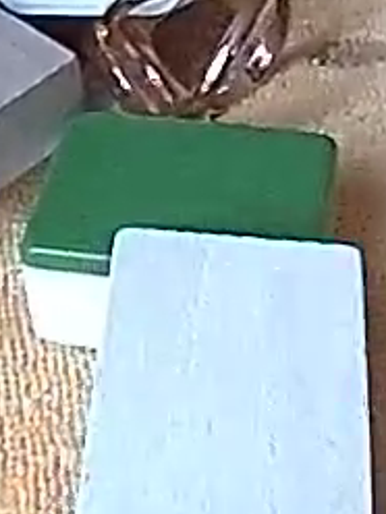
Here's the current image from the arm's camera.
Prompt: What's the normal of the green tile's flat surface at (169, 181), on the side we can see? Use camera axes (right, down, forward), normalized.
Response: x=0.00, y=-0.66, z=-0.75

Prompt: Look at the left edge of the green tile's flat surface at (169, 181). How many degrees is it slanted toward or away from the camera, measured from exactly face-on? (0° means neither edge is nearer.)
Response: 1 degree away from the camera

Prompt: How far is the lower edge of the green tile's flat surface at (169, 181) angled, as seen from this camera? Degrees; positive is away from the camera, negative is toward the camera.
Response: -45

